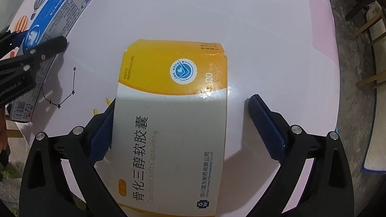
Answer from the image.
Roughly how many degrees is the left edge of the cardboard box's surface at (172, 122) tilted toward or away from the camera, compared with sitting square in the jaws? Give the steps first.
Normal (right, down, forward): [0.00, -0.04, -1.00]
Line between the fingertips: [1.00, -0.01, 0.05]
Result: 3° away from the camera

